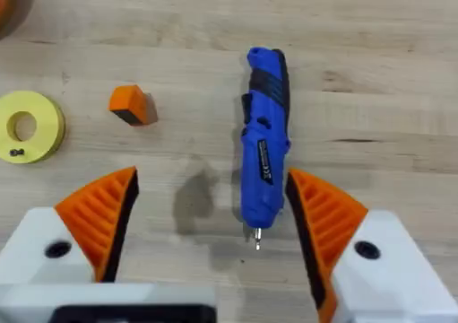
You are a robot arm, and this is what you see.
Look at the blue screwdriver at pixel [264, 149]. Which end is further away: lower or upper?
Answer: the upper end
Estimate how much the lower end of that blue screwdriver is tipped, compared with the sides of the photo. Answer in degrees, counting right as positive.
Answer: -3
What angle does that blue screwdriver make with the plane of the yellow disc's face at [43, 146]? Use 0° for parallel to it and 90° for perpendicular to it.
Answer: 2 degrees
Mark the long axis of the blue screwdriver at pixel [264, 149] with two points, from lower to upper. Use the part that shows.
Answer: [258, 249] and [270, 47]
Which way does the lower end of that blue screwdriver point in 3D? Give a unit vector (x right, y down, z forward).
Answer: (-0.07, 0.99, -0.12)
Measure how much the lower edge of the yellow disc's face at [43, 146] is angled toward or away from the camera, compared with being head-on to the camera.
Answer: 8 degrees toward the camera
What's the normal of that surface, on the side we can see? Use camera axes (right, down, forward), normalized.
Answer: (0.04, -0.07, -1.00)
